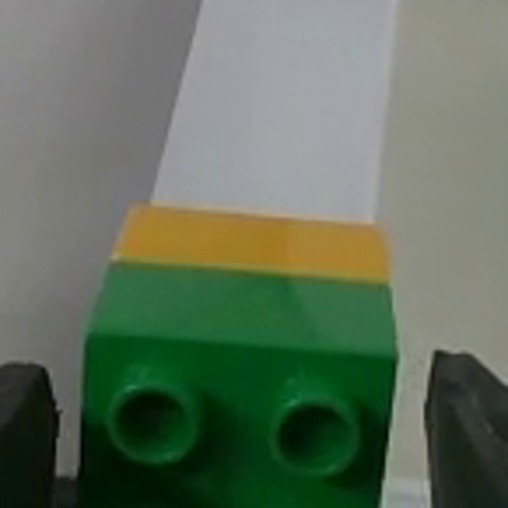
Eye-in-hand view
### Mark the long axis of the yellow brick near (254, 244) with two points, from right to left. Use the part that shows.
(389, 256) and (118, 232)

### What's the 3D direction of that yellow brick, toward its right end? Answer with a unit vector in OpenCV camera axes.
[1.00, 0.09, 0.00]

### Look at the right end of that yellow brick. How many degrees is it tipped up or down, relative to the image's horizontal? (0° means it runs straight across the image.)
down by 5 degrees

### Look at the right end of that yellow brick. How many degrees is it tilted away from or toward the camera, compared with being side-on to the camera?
0 degrees

